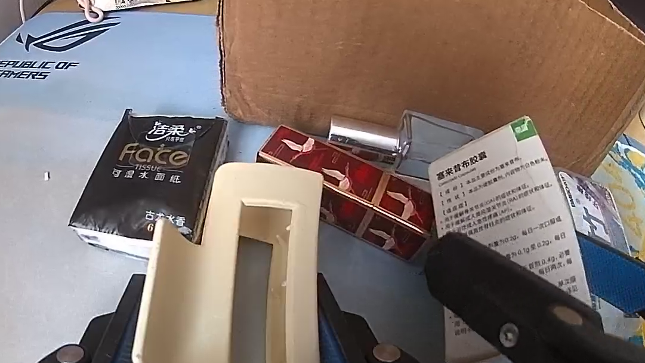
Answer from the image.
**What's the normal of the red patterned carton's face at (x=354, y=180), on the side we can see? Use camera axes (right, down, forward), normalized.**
(0.16, -0.56, -0.81)

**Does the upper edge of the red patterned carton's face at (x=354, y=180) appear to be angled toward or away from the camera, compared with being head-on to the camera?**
away from the camera

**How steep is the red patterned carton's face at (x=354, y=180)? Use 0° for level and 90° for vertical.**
4 deg

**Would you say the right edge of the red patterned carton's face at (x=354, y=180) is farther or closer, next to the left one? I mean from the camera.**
farther

